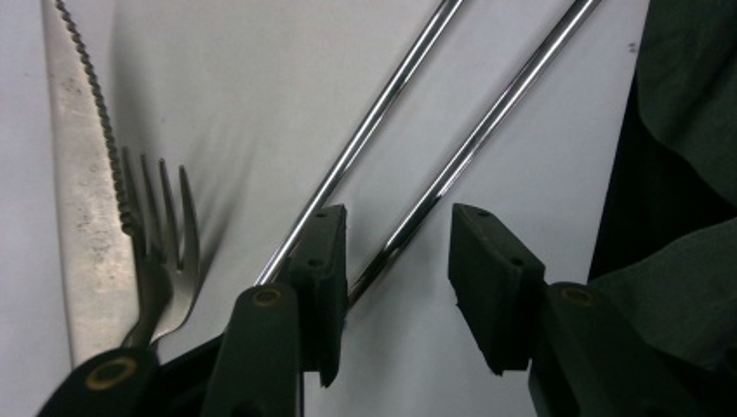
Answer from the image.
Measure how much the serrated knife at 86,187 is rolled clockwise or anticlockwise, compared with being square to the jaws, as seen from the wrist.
anticlockwise by 4 degrees

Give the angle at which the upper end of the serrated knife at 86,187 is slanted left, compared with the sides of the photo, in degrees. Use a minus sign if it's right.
7

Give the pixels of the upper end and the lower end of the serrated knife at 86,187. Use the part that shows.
62,1 and 107,356

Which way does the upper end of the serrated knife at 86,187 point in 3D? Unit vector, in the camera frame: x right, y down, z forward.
(-0.06, -0.99, -0.08)

